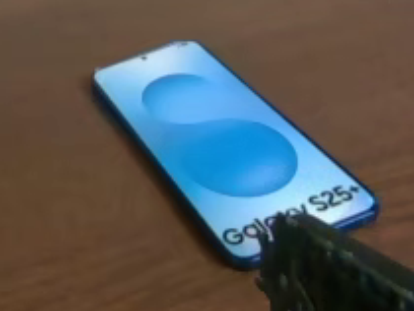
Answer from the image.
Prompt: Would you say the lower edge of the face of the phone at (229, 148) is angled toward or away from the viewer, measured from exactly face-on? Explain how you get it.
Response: Normal (right, down, forward): x=-0.02, y=-0.71, z=-0.70
Result: Toward the viewer

